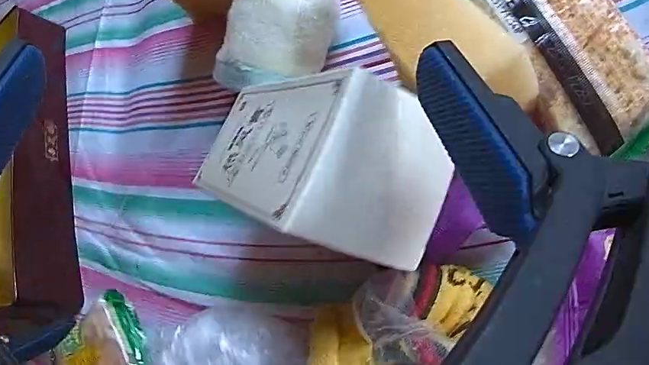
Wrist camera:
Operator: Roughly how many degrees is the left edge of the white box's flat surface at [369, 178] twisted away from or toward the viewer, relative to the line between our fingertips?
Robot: toward the viewer by 17 degrees
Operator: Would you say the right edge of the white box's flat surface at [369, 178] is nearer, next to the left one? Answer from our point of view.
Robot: no
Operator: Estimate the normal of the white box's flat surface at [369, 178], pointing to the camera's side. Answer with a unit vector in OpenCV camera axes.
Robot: (0.48, 0.07, -0.87)
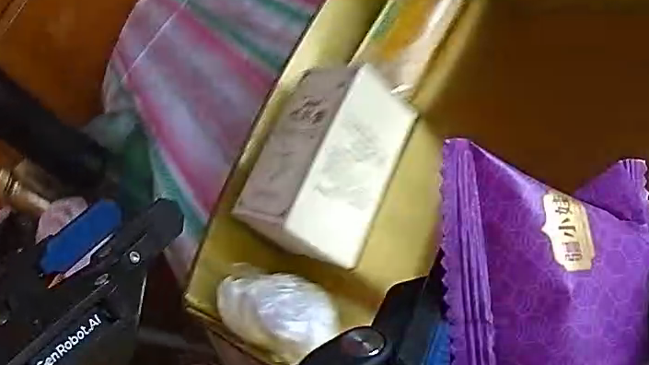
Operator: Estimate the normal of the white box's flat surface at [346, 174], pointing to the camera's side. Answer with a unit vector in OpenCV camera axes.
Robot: (0.56, 0.02, -0.83)
